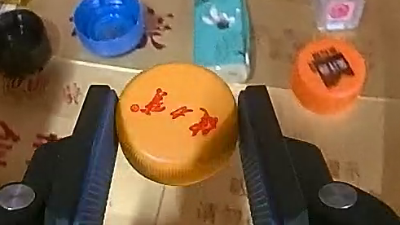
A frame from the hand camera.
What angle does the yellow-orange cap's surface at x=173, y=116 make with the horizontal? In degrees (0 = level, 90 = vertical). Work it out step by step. Normal (right, down, forward): x=-0.01, y=-0.42, z=-0.91
Up: x=-0.02, y=-0.50, z=-0.86
Result: 6 deg.
